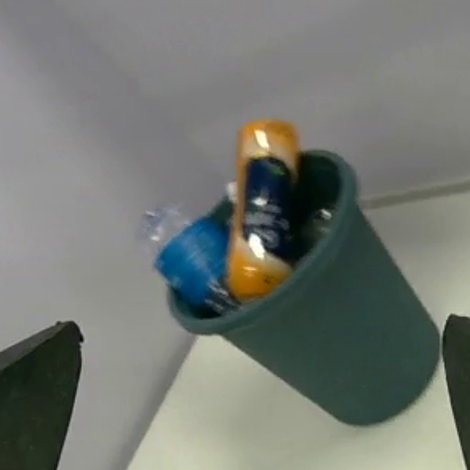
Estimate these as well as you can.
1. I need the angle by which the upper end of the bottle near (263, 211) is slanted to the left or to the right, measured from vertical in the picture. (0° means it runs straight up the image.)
5° right
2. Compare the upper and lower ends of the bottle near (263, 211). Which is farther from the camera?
upper
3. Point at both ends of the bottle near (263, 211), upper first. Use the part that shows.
(272, 118) and (255, 302)
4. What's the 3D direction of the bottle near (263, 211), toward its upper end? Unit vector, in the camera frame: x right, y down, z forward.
[0.10, -0.94, 0.34]
